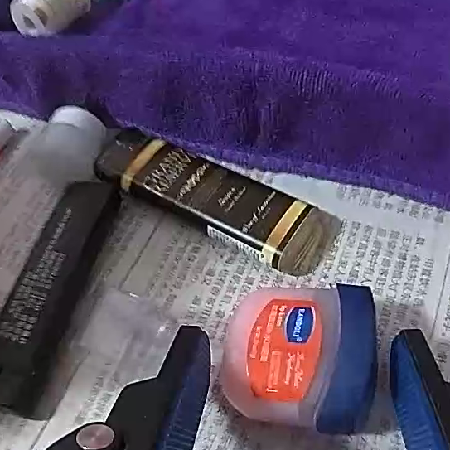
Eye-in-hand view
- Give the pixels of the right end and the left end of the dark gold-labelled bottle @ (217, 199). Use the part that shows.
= (328, 251) and (106, 145)
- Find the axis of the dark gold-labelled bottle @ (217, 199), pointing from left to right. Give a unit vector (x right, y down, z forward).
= x=0.80, y=0.40, z=-0.44
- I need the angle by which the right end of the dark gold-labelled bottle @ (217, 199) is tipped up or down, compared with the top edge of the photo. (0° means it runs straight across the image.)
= down by 25°
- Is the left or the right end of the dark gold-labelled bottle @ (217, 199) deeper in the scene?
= left
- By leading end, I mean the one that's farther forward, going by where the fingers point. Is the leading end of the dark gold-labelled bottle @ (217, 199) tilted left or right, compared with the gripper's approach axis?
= left
